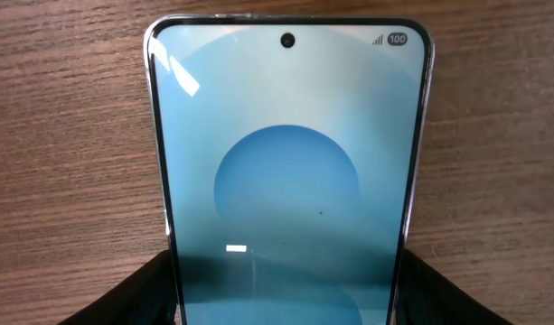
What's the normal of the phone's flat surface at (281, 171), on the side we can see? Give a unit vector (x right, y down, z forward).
[-0.02, 0.28, -0.96]

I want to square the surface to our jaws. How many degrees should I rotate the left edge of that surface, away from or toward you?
turn it 1 deg away from me

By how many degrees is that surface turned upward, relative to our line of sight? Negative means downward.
-18

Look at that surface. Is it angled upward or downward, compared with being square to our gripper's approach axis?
up

